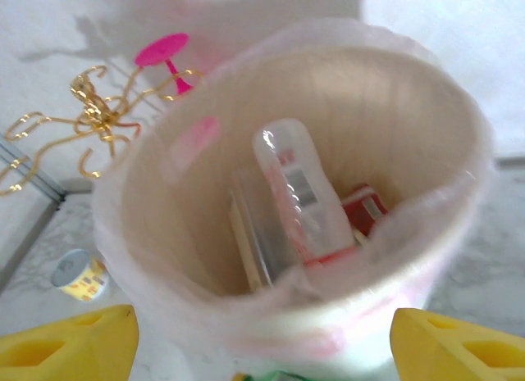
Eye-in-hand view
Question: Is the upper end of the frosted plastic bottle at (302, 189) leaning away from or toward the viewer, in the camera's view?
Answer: Away from the viewer

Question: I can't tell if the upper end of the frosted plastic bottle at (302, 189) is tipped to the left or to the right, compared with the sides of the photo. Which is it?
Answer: To the left

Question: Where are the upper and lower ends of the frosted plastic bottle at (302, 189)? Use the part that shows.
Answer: (273, 121) and (330, 258)

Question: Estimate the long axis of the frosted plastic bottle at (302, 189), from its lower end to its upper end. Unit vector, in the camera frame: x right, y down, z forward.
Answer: x=-0.33, y=-0.88, z=0.34

